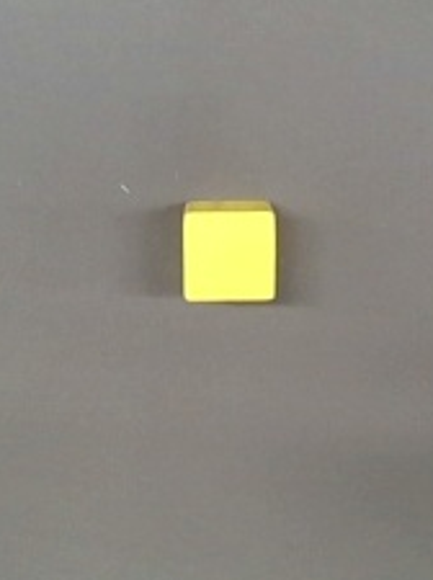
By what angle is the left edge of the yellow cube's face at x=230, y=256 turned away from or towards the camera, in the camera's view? 0 degrees
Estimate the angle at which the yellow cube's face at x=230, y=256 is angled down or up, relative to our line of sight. 9 degrees down
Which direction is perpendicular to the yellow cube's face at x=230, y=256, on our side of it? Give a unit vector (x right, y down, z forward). (-0.01, 0.20, -0.98)
